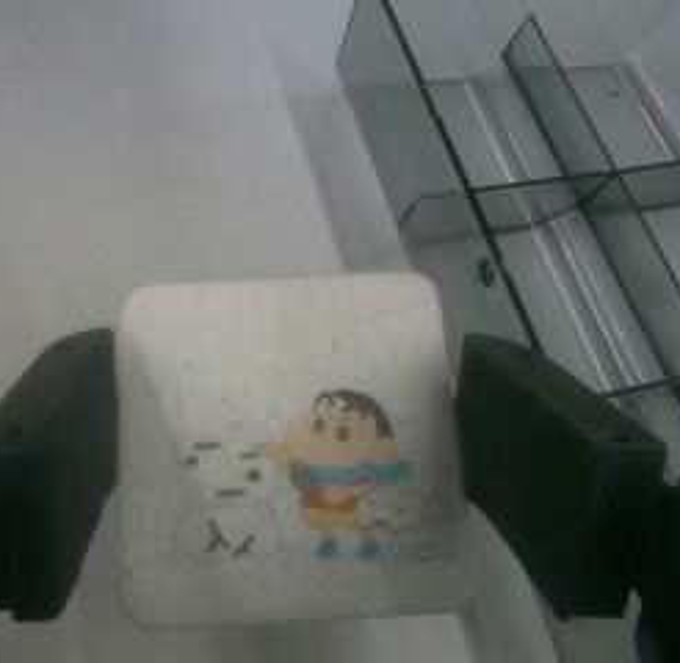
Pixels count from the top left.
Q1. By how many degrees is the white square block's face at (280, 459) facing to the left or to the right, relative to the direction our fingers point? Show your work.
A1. Normal (right, down, forward): [0.17, -0.24, -0.95]
Fingers: [-0.17, -0.31, 0.94]
Result: 1 degree left

